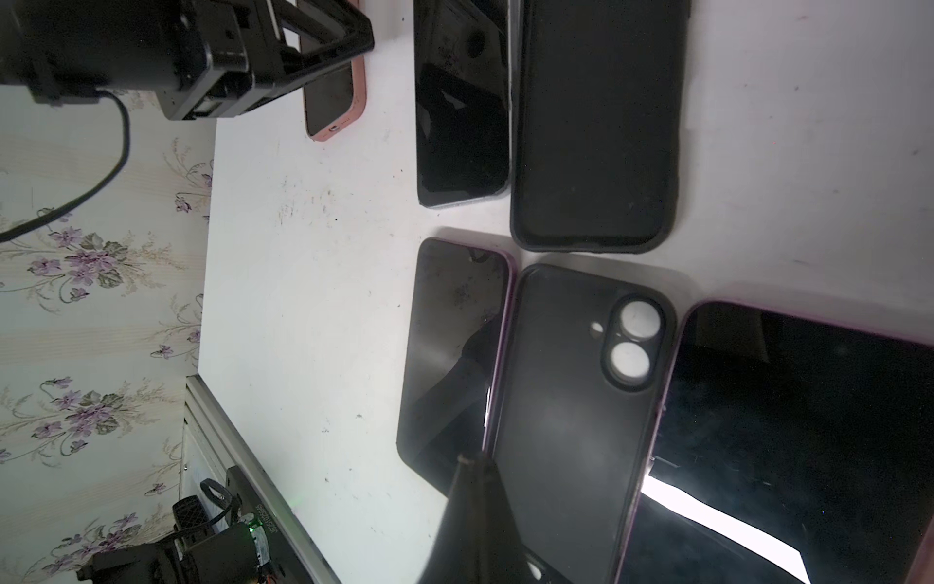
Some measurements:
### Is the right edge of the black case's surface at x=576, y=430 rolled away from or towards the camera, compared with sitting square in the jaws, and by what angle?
36° towards

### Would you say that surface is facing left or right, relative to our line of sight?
left

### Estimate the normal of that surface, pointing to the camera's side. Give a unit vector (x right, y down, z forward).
(-0.60, 0.02, -0.80)

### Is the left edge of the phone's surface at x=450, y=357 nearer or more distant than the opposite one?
more distant

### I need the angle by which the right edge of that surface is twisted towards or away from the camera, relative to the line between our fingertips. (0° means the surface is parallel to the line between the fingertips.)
35° towards

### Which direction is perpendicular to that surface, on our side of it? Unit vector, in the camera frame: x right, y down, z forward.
(-0.59, 0.04, -0.81)

